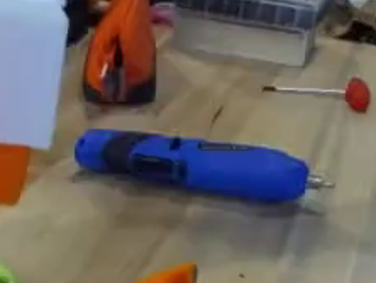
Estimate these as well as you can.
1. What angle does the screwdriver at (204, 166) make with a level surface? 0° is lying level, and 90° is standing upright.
2°
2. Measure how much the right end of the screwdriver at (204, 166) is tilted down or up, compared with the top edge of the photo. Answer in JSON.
{"direction": "down", "degrees": 8}
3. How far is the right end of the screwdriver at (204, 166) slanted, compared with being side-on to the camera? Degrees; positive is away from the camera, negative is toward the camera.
-12
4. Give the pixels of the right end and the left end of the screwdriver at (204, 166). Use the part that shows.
(332, 185) and (75, 147)
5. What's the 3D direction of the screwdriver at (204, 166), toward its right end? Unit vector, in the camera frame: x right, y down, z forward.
[0.97, 0.13, -0.23]
